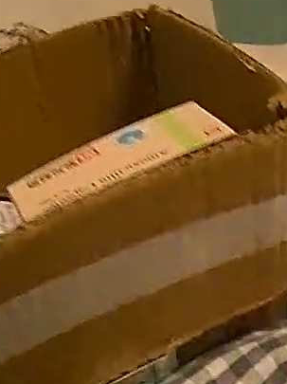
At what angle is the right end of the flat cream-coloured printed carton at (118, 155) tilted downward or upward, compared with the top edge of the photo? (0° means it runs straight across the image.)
up by 24°

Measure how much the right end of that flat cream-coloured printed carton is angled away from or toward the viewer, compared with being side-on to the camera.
away by 10°

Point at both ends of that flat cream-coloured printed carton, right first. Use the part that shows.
(227, 113) and (14, 208)

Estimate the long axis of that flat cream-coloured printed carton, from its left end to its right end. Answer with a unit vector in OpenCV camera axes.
(0.90, -0.40, 0.18)

